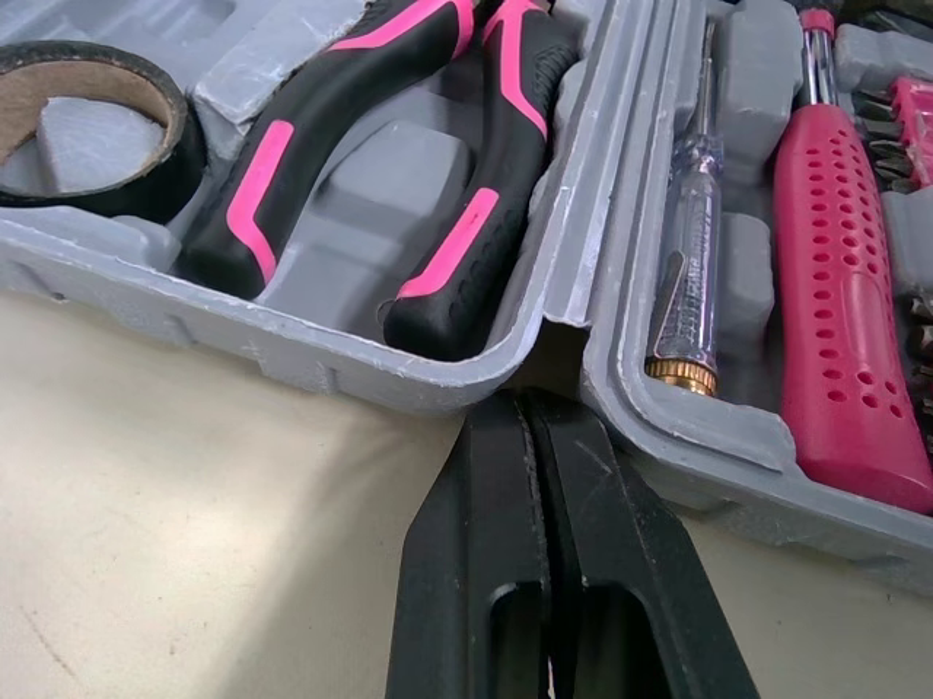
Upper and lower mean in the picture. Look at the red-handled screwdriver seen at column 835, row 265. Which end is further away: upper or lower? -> The upper end.
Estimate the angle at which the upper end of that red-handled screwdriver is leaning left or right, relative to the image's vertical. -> 6° left.
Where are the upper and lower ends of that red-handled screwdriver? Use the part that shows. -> column 809, row 10 and column 859, row 508
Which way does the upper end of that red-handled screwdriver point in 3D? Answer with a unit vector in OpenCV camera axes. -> (0.28, -0.80, 0.53)
